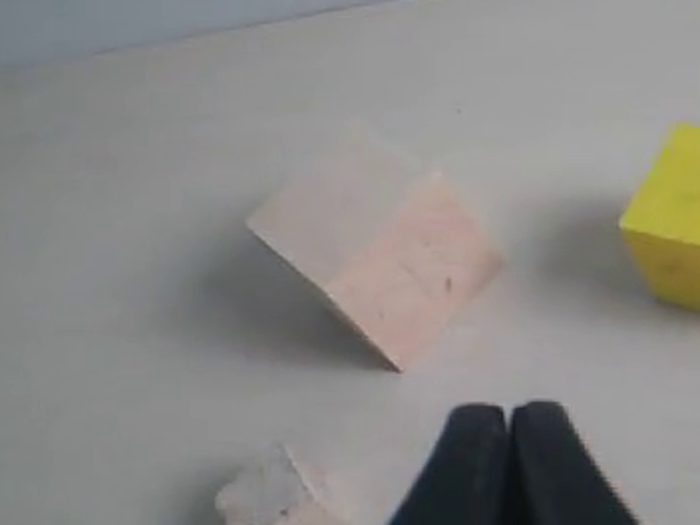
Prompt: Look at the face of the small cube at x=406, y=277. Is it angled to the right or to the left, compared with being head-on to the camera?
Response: right

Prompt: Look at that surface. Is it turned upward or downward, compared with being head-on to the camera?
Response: down

